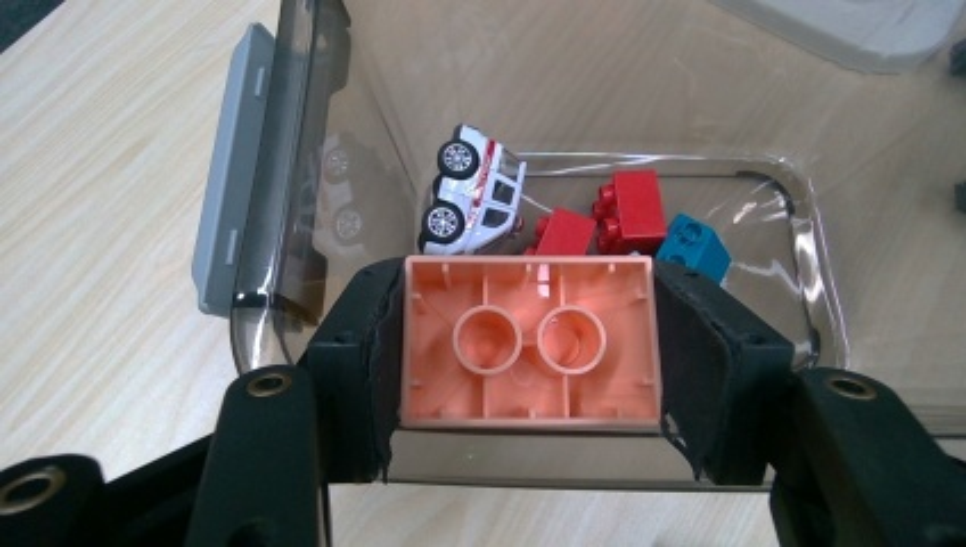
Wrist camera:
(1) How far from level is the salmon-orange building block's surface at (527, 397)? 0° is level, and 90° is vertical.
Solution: 3°
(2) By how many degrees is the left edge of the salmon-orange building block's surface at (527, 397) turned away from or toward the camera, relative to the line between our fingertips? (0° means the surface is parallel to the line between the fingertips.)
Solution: away by 1°
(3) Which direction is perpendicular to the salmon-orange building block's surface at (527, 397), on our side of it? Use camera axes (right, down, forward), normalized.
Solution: (-0.01, -0.26, -0.97)
